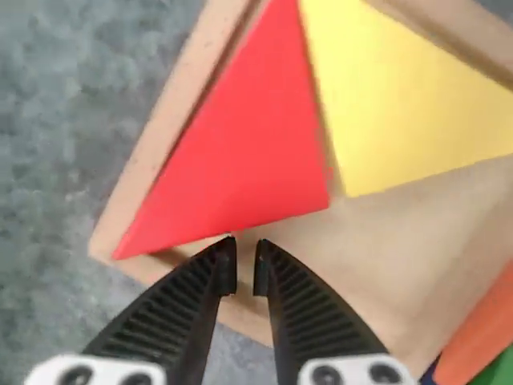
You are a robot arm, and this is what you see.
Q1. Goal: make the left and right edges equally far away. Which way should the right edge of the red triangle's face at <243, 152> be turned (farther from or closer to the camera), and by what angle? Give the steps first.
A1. Normal (right, down, forward): x=-0.03, y=0.21, z=-0.98
Result: Turn it farther from the camera by 4 deg

